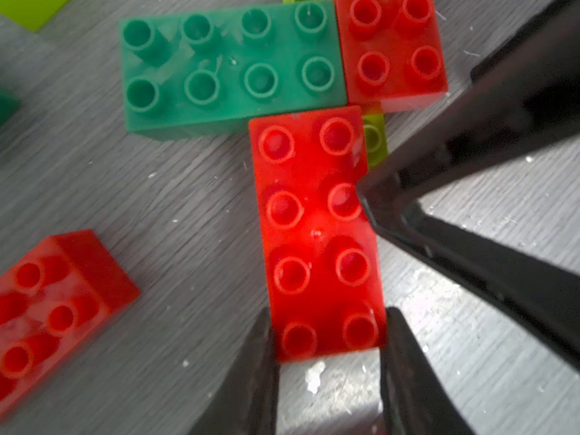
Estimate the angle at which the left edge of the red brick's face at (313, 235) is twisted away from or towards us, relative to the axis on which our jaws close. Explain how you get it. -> Normal (right, down, forward): x=-0.03, y=0.08, z=-1.00
Line between the fingertips: x=0.99, y=0.01, z=-0.12
Result: 5° towards
